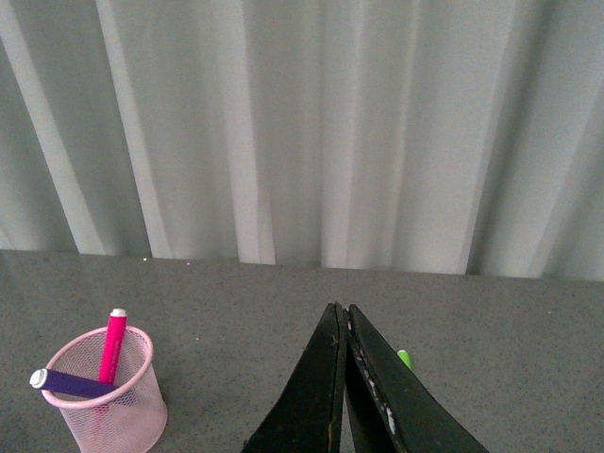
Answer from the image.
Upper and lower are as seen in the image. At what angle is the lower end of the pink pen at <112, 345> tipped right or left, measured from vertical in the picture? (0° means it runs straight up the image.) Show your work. Ends: lower <105, 384>; upper <119, 308>
Result: 11 deg left
